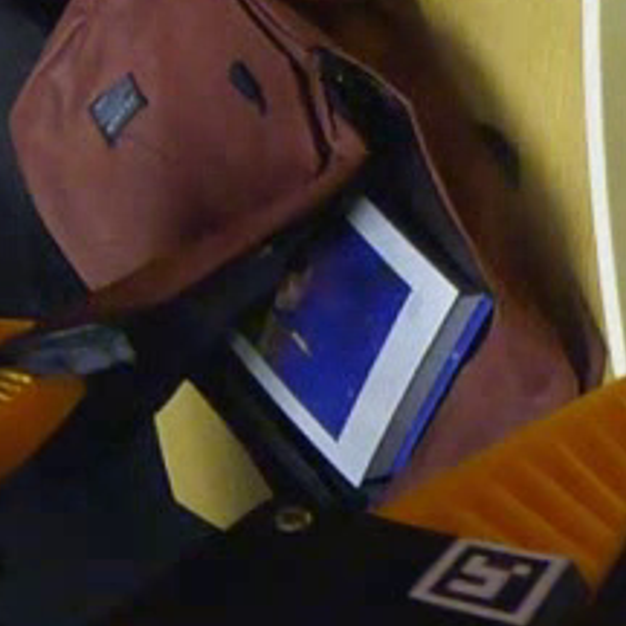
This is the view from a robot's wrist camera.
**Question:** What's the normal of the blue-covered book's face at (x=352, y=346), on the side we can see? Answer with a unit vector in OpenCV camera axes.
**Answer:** (-0.75, 0.14, -0.65)

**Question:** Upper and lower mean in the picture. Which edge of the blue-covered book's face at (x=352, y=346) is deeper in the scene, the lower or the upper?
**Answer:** lower

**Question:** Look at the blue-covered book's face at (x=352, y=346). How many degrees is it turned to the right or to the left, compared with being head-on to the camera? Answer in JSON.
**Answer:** {"direction": "left", "degrees": 47}

